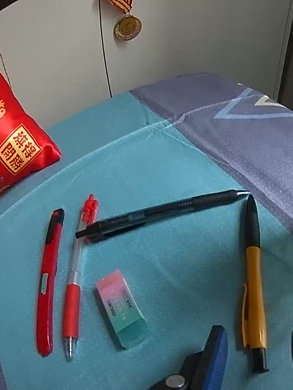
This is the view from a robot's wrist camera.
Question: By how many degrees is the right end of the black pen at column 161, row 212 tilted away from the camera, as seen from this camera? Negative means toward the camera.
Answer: 0

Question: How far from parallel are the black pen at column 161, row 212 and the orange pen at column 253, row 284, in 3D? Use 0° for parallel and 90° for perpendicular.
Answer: 68 degrees

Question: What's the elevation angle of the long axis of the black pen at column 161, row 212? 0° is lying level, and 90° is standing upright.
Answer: 2 degrees

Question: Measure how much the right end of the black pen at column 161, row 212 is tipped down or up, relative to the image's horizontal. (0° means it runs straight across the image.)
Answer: up by 15 degrees

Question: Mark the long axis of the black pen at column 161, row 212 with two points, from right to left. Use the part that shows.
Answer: column 249, row 192 and column 76, row 238

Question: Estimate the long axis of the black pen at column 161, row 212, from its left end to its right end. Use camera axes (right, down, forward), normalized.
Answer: x=0.97, y=-0.23, z=-0.04

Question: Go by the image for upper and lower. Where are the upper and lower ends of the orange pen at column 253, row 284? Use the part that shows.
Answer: column 251, row 195 and column 255, row 372

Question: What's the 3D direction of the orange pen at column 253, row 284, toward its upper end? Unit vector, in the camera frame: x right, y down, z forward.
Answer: x=0.24, y=-0.69, z=0.69

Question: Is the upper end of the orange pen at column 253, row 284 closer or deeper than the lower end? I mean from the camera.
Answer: deeper

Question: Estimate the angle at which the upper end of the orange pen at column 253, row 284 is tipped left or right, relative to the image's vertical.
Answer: left by 1 degree

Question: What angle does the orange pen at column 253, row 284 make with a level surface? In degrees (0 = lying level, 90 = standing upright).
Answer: 1 degree

